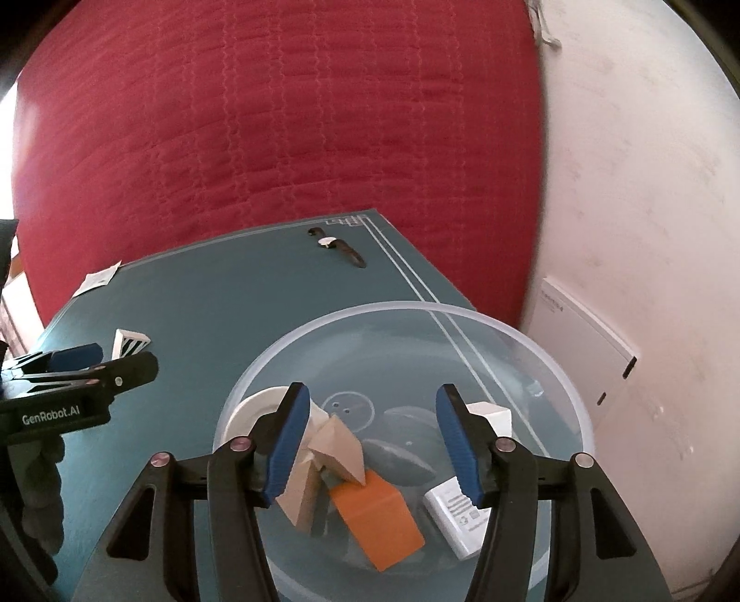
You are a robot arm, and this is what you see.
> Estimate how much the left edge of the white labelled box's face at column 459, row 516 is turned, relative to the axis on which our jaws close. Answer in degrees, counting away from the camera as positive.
5
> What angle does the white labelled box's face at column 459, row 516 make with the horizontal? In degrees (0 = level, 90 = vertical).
2°
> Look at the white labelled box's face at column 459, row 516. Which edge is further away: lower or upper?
the upper edge
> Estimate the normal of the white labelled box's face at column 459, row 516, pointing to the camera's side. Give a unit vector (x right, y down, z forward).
[-0.08, -0.83, -0.55]
